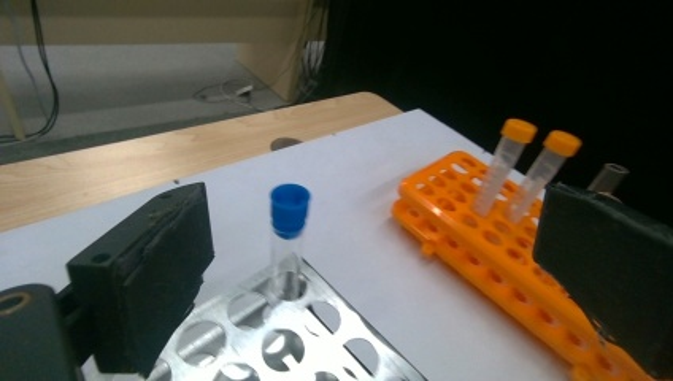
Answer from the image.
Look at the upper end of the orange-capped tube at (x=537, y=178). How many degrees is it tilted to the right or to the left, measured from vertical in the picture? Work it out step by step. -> Ends: upper (x=568, y=134); lower (x=509, y=220)
Result: 34° to the right
